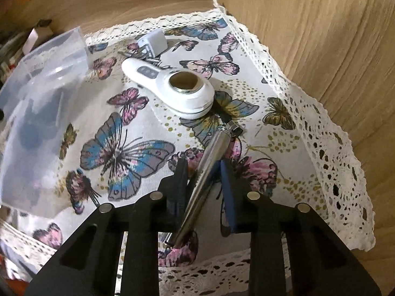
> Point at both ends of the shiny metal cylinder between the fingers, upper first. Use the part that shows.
x=225, y=119 and x=177, y=248
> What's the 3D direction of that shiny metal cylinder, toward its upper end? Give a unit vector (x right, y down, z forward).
(0.35, -0.85, 0.39)
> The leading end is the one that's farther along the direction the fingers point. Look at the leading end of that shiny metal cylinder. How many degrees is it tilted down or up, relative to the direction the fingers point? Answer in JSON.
{"direction": "up", "degrees": 42}
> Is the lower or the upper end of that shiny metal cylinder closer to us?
the lower end
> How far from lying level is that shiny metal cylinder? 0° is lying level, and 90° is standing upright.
2 degrees
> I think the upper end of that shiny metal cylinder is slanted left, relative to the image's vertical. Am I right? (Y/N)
N
